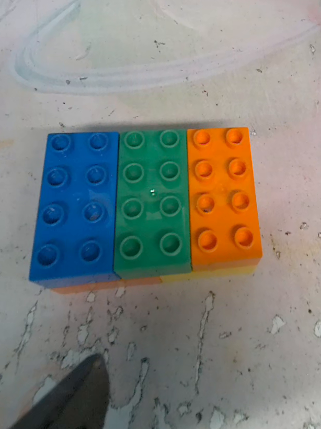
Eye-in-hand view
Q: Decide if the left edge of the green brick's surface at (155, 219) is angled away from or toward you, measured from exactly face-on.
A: away
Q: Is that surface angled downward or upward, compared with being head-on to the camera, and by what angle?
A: up by 17 deg
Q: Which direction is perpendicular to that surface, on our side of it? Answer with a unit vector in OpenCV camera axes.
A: x=-0.14, y=-0.30, z=-0.94
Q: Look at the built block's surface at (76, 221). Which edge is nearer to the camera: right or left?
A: right
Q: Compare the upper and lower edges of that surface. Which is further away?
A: upper
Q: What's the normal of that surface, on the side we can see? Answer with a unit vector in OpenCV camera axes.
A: x=-0.14, y=-0.29, z=-0.95
